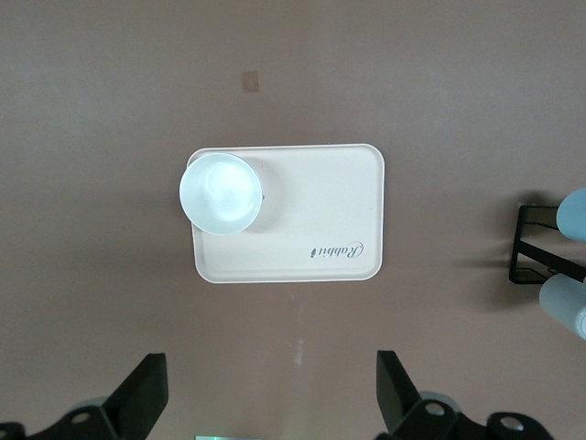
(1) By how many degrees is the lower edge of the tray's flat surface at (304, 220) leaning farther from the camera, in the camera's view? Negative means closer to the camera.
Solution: 12
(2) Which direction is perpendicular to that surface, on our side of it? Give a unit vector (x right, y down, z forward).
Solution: [-0.02, 0.21, -0.98]
